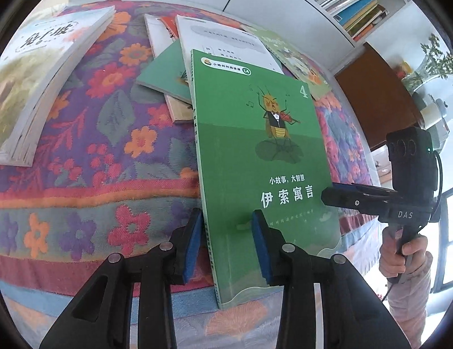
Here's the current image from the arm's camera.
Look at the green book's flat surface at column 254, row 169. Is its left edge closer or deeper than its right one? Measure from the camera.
Closer
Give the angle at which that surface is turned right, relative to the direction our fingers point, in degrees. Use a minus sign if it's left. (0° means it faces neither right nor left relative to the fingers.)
27
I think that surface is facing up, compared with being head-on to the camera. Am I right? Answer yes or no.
Yes
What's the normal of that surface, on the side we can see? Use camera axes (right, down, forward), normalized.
x=0.42, y=-0.20, z=-0.88
